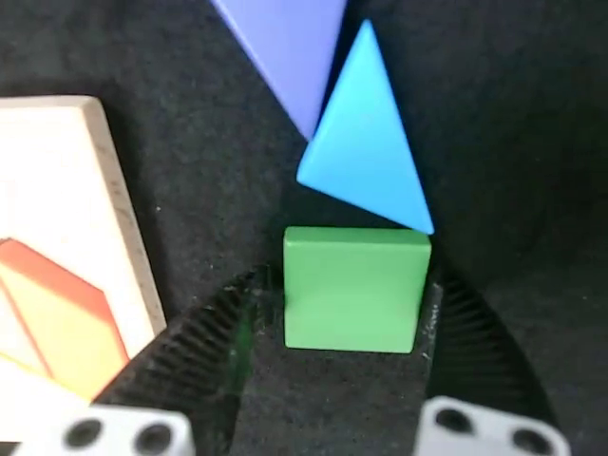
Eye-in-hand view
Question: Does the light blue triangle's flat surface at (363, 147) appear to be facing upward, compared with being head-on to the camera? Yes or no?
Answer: No.

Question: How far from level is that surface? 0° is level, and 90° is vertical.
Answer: 2 deg.

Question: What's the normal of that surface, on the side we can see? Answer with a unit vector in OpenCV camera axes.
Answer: x=0.00, y=0.53, z=-0.85

